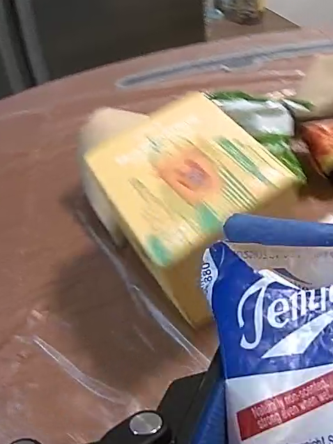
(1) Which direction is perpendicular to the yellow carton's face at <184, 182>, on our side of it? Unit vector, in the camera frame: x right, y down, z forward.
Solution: [-0.22, -0.56, -0.80]
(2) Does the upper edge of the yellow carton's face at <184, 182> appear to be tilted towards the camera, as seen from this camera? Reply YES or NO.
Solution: NO
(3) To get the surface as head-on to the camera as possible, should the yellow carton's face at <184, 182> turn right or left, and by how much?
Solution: Turn it 13° right
